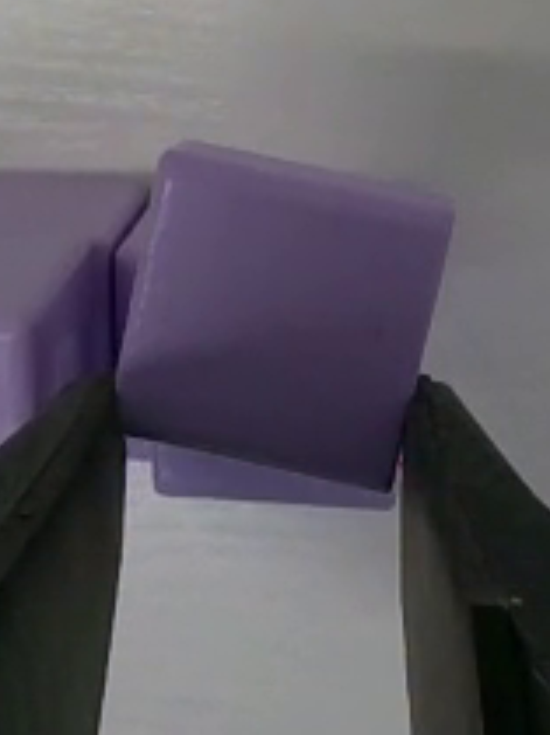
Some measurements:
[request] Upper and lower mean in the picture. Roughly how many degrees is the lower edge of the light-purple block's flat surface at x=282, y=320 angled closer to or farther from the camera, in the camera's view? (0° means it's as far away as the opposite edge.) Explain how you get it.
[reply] Normal (right, down, forward): x=-0.02, y=0.15, z=-0.99
Result: 7° farther.
